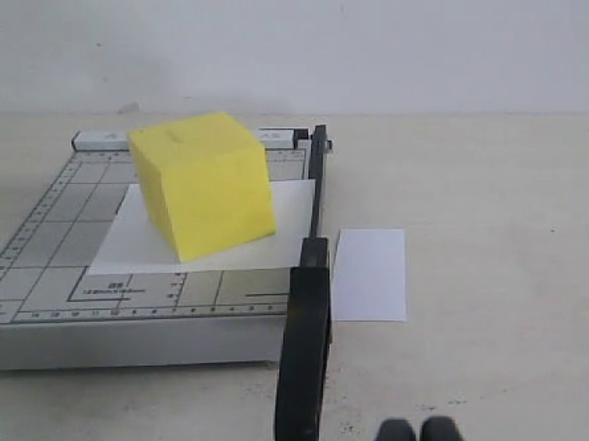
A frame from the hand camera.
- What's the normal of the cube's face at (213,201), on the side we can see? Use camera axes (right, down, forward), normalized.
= (0.45, 0.45, -0.77)
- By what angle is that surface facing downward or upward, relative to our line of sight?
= Down by 27°.
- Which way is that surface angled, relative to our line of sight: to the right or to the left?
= Right.
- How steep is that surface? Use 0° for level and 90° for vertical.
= 89°.
